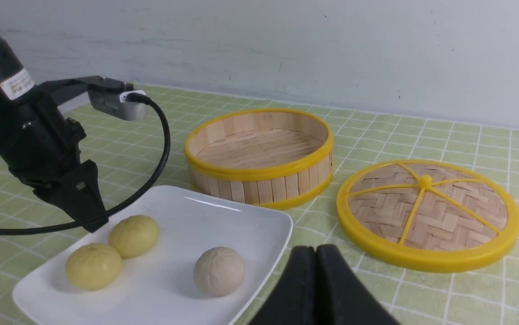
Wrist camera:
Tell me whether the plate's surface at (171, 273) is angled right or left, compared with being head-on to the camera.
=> Left
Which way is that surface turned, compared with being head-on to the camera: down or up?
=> Up
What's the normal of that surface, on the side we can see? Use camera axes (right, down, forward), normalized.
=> [-0.11, -0.86, -0.50]
